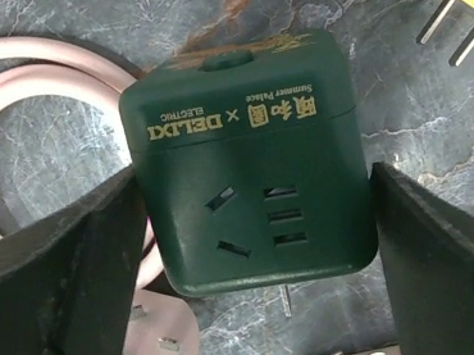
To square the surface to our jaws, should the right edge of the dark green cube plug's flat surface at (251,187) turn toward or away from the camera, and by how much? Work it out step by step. Normal (right, down, forward): [-0.11, 0.35, -0.93]
Line between the fingertips: [1.00, 0.00, -0.06]
Result: turn it 3 degrees away from the camera
